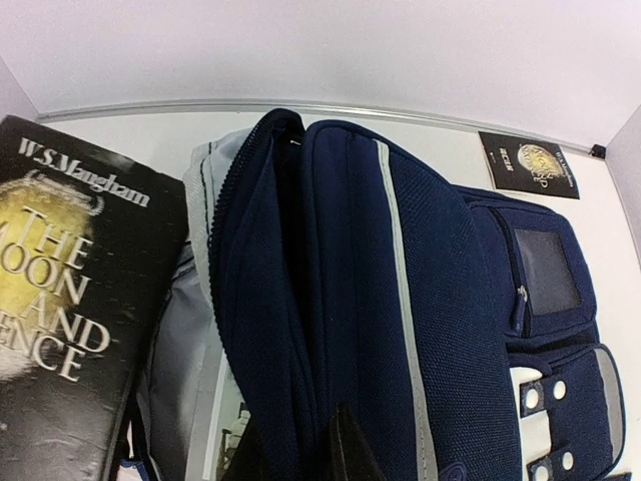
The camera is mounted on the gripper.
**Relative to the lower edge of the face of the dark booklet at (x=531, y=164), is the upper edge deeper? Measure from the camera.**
Yes.

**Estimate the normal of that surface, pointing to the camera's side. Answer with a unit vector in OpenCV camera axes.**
(0.01, -0.49, -0.87)

